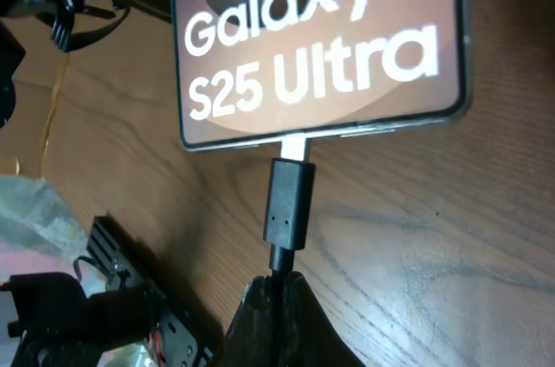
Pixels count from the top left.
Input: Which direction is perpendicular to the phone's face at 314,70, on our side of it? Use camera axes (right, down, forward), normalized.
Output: x=-0.50, y=0.07, z=-0.86
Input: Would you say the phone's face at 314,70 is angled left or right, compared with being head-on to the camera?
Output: left
